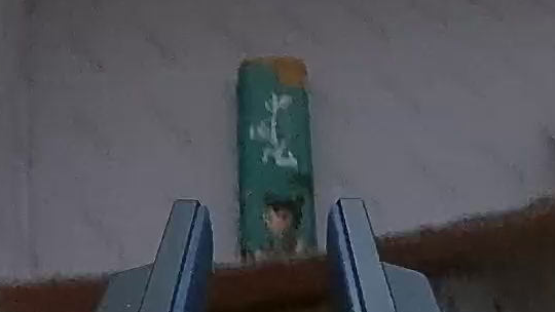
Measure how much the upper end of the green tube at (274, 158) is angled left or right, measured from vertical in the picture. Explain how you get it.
Ends: upper (269, 56); lower (279, 260)
Result: left by 3 degrees
